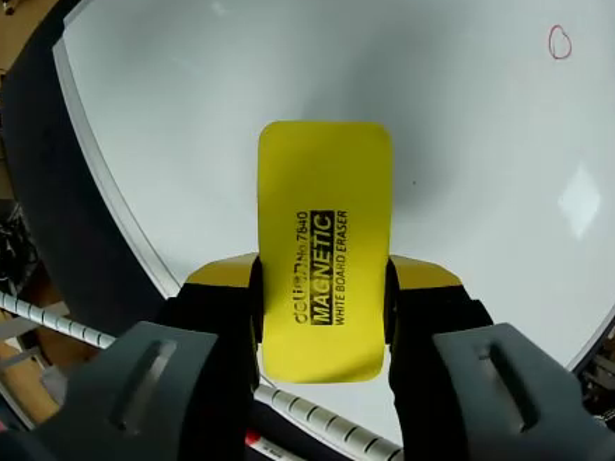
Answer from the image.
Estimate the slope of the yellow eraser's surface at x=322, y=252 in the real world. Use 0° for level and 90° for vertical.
2°
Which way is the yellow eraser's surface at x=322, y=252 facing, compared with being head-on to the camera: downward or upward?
downward
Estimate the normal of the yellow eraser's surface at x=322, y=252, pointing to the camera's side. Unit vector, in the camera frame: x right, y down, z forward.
[-0.04, 0.13, -0.99]
